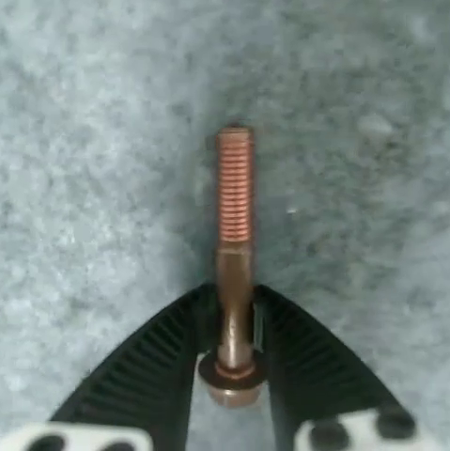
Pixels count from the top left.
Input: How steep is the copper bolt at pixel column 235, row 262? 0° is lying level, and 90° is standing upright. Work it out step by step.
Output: Ends: lower column 235, row 406; upper column 235, row 127
Axis, upper to lower (right, down, forward): x=0.01, y=0.98, z=0.21
Up: x=-0.04, y=0.37, z=-0.93
Result: 10°
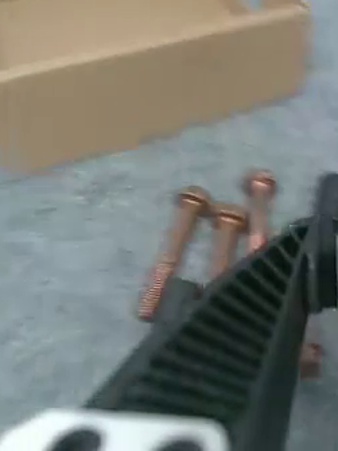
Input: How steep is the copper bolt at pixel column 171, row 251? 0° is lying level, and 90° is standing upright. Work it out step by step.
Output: Ends: lower column 141, row 319; upper column 200, row 187
Axis, upper to lower (right, down, forward): x=-0.34, y=0.78, z=-0.53
Up: x=-0.08, y=-0.62, z=-0.78
Result: 3°
